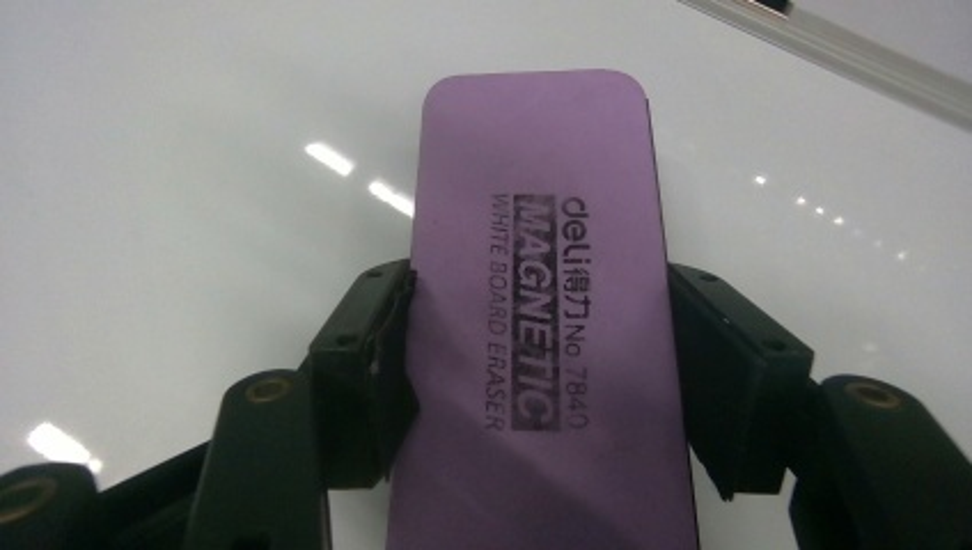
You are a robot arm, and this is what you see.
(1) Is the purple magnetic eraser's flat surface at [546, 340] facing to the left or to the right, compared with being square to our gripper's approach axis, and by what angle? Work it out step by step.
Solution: Normal (right, down, forward): x=-0.09, y=-0.31, z=-0.95
Fingers: x=-0.01, y=-0.31, z=0.95
Result: 7° to the left
